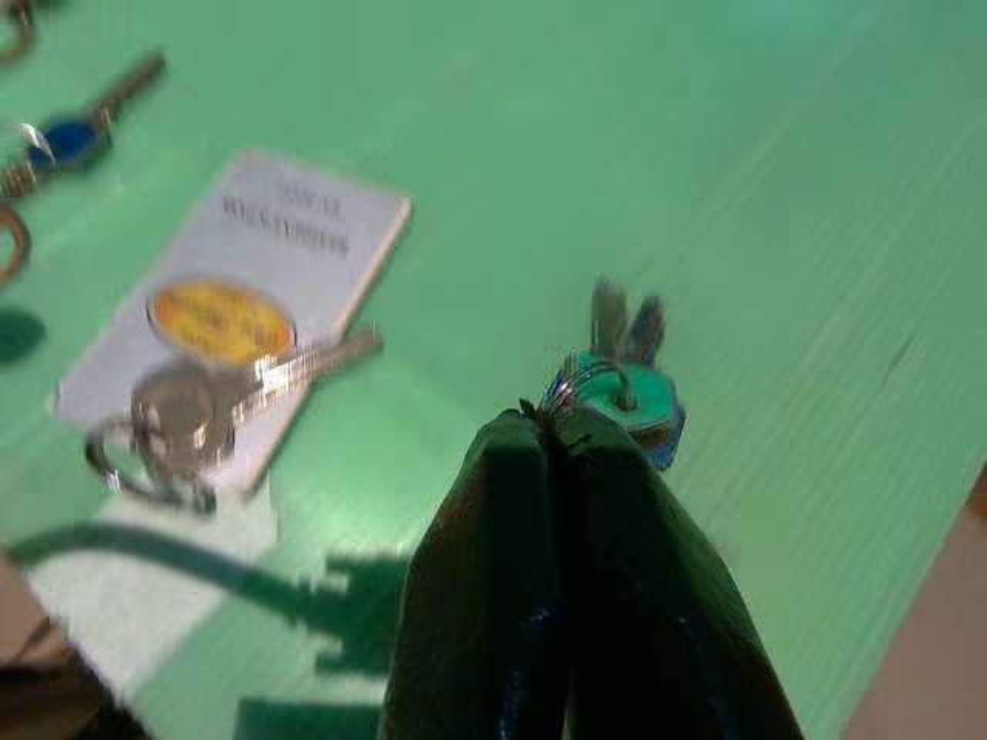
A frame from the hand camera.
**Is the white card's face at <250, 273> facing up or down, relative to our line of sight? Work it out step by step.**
Normal (right, down, forward): x=-0.02, y=-0.42, z=-0.91
Result: Up.

